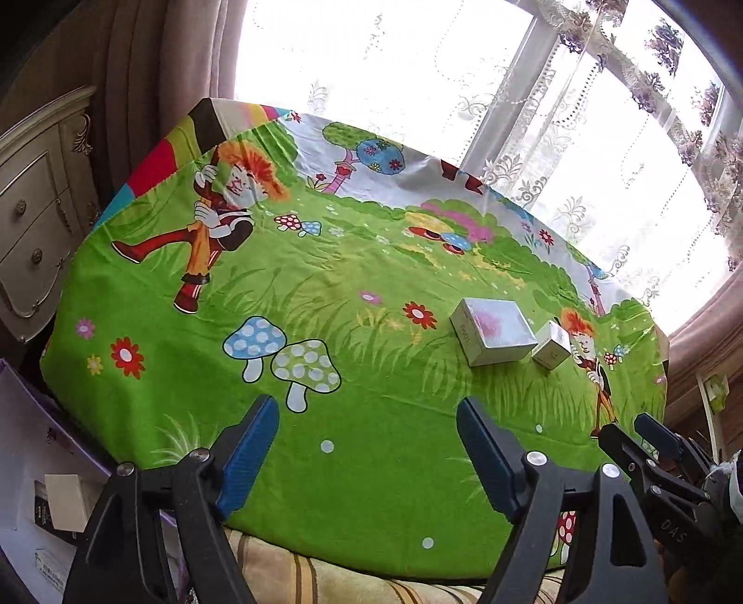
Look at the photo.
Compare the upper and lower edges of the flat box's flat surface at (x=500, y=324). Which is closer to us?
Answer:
the lower edge
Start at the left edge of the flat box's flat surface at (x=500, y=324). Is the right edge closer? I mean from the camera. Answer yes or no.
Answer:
no
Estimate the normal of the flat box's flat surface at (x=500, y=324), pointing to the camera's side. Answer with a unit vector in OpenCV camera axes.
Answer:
x=0.28, y=-0.63, z=-0.72
